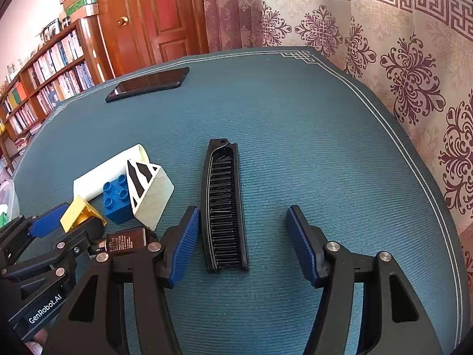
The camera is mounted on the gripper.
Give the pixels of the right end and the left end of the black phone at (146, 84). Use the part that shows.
(190, 75) and (104, 97)
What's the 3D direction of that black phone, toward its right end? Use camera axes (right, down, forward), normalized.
x=0.99, y=-0.11, z=-0.02
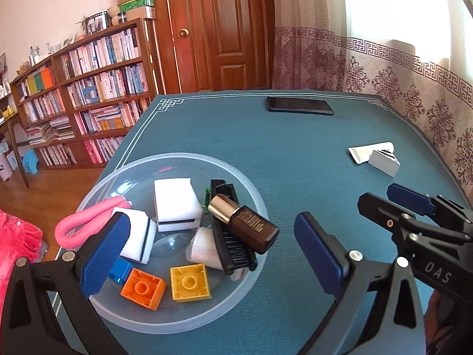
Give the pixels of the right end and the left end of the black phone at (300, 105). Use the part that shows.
(333, 109) and (266, 103)
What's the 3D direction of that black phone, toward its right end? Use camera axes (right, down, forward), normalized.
x=0.99, y=0.09, z=-0.10
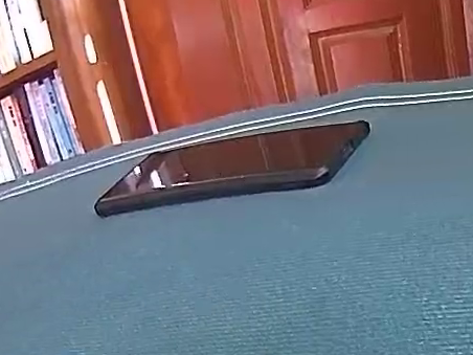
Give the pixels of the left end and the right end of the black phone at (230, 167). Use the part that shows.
(93, 197) and (370, 147)
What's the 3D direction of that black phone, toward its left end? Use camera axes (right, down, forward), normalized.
x=-0.87, y=0.12, z=0.48
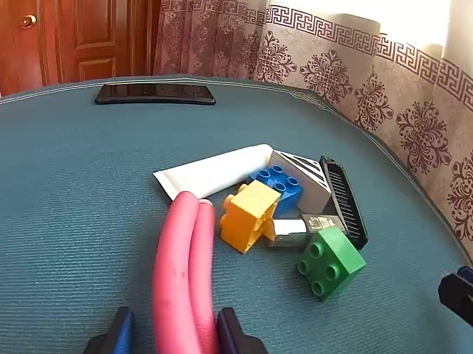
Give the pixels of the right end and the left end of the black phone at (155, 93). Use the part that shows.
(215, 96) and (94, 95)
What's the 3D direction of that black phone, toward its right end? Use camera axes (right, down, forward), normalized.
x=0.94, y=0.04, z=0.33
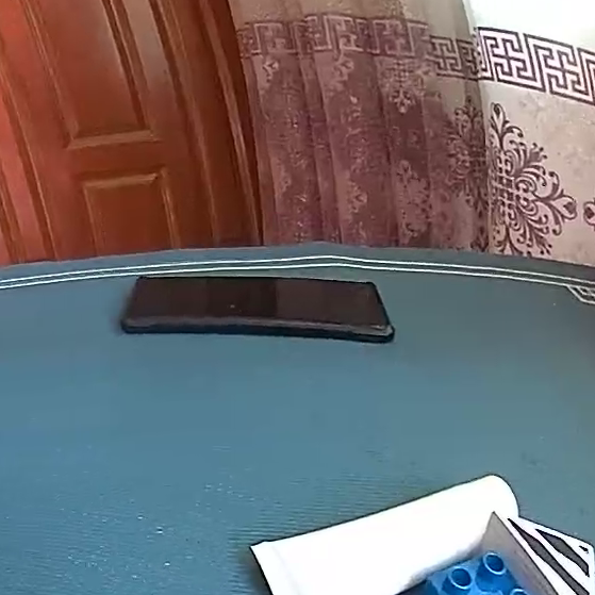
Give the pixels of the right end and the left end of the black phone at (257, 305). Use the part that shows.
(392, 316) and (119, 303)
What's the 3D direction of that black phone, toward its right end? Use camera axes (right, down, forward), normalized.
x=1.00, y=0.00, z=0.01
